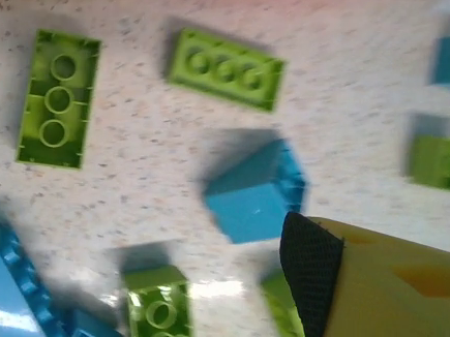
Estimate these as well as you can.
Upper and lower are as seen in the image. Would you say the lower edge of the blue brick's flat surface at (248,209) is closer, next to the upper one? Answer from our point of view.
No.
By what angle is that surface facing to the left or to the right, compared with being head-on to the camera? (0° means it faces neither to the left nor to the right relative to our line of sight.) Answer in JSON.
{"direction": "left", "degrees": 17}
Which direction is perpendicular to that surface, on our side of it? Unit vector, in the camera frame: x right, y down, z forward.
[-0.28, 0.50, -0.82]
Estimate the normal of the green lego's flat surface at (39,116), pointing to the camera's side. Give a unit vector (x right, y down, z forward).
[0.37, 0.06, -0.93]
